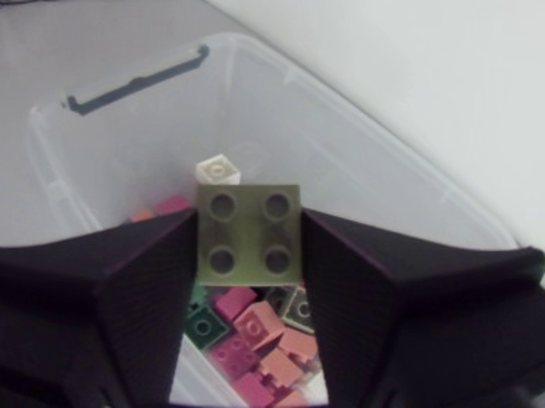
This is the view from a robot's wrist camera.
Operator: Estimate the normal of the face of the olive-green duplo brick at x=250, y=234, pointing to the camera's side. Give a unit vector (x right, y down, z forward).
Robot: x=0.06, y=0.04, z=-1.00
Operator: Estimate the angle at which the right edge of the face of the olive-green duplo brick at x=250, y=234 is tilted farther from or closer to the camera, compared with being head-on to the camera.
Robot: 0 deg.
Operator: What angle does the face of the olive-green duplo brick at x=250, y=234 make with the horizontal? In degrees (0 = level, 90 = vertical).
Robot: 36 deg.
